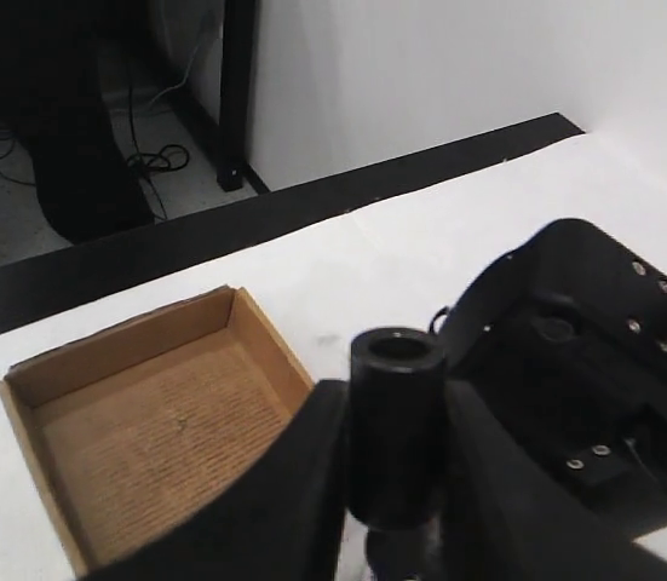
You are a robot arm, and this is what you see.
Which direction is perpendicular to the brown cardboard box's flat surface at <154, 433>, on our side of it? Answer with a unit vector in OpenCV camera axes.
(0.14, -0.65, -0.75)
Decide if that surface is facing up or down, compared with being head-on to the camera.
up
